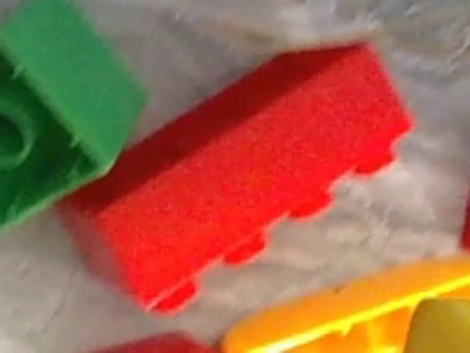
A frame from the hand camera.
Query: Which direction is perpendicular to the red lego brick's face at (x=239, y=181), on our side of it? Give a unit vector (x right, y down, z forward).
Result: (0.43, 0.07, -0.90)
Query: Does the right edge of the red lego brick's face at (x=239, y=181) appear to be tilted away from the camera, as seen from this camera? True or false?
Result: true
